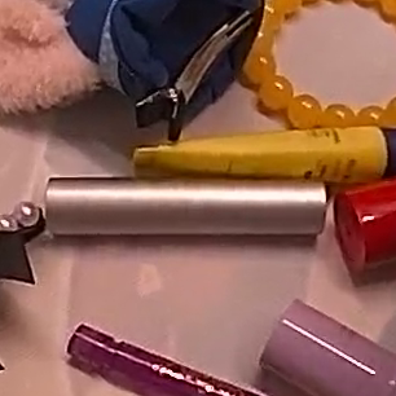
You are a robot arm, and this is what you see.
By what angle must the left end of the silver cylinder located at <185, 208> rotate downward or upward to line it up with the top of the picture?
0 deg.
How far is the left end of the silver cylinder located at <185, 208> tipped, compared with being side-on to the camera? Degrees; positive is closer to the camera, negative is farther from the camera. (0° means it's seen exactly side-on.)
1
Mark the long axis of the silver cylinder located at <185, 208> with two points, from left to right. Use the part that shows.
<43, 209> and <328, 207>
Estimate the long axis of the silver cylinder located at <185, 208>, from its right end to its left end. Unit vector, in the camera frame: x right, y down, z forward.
x=-1.00, y=0.01, z=-0.03
